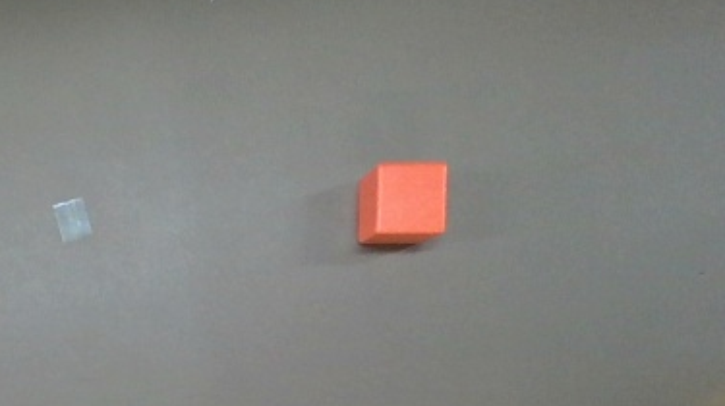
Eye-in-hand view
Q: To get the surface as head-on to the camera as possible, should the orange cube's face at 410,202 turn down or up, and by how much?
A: Turn it down by 9°.
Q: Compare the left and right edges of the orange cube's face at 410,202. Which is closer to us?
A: Left.
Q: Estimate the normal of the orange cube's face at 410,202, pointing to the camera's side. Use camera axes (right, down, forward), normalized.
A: x=0.19, y=-0.16, z=-0.97
